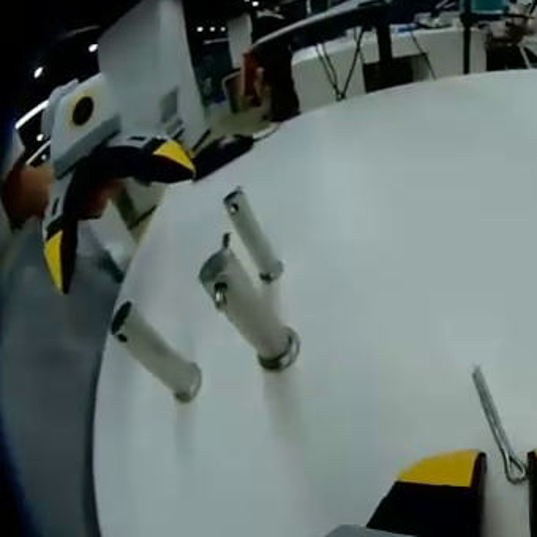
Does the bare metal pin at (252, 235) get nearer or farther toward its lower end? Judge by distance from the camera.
farther
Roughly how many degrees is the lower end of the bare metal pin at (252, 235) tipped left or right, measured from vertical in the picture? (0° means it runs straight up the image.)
right by 29 deg
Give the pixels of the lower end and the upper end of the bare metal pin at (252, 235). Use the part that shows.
(276, 278) and (230, 192)
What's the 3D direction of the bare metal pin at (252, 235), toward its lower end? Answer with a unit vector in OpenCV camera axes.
(0.46, 0.68, 0.56)
